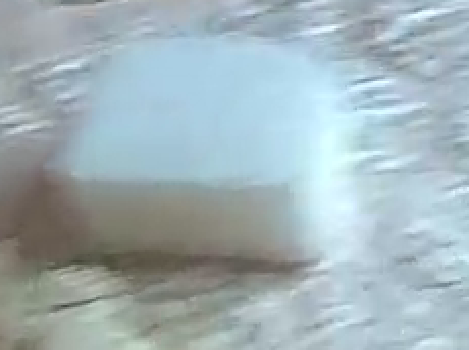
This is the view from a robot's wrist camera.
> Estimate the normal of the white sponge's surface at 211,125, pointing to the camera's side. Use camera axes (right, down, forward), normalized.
x=-0.21, y=-0.57, z=-0.80
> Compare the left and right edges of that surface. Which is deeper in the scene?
Left.
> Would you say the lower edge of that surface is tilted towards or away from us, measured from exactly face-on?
Towards.
